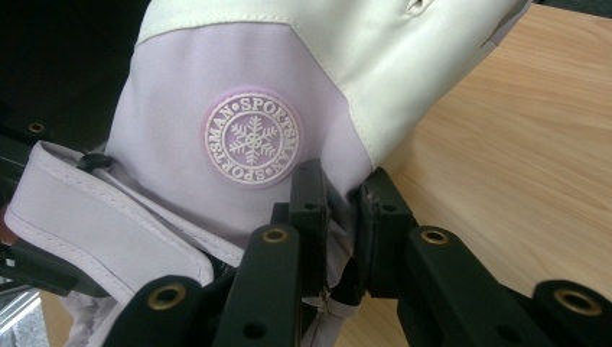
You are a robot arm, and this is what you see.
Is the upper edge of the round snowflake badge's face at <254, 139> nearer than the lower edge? yes
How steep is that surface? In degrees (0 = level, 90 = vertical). 57°
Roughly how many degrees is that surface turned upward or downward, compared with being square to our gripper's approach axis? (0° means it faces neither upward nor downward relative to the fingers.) down by 2°
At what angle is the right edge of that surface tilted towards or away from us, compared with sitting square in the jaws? away by 5°
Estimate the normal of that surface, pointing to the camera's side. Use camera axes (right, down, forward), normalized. (0.08, 0.35, -0.93)
